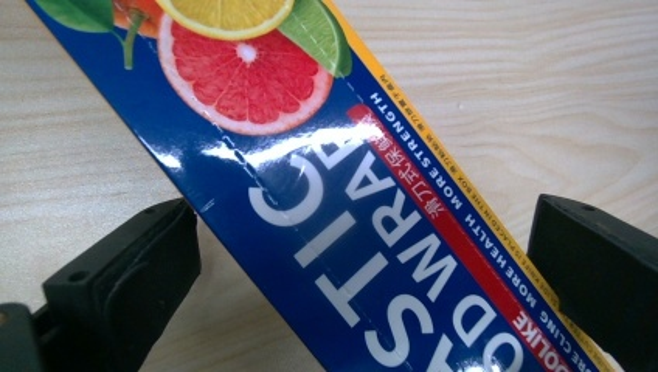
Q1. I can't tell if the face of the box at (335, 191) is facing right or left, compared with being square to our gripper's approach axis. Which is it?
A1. right

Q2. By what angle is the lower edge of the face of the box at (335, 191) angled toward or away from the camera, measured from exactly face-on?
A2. 9° toward

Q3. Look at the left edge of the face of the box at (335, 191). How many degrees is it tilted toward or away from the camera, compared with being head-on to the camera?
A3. 17° toward

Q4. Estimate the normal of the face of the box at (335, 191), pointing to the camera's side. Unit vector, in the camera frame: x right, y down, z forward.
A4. x=0.27, y=-0.17, z=-0.95

